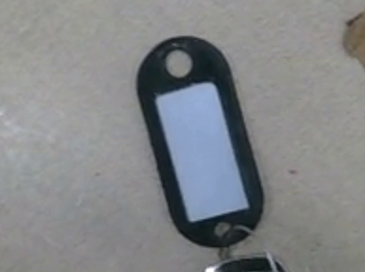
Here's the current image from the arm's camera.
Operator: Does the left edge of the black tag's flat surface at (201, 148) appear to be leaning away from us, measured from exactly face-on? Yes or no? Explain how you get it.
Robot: Normal (right, down, forward): [-0.22, 0.05, -0.97]
Result: Yes
